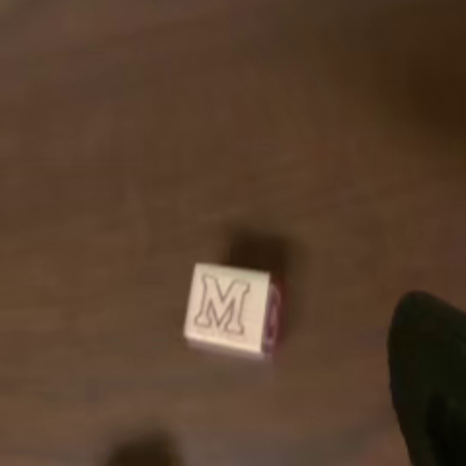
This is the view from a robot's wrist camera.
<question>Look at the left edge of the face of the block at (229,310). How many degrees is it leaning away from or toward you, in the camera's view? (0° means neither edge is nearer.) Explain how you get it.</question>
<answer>Normal (right, down, forward): [-0.23, -0.18, -0.96]
Result: 14° away from me.</answer>
